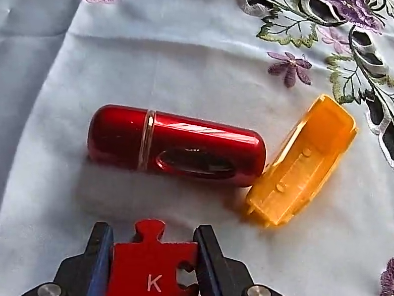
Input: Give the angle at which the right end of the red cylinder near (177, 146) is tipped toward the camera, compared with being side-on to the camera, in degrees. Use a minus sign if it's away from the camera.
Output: -4
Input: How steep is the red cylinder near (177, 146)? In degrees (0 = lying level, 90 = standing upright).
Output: 0°.
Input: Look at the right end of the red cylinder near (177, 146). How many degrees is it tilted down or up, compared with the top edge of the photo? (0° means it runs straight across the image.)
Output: Down by 10°.
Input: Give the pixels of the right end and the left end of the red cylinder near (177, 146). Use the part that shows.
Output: (265, 161) and (88, 132)
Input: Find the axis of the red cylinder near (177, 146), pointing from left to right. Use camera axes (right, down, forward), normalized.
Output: [0.98, 0.17, 0.13]
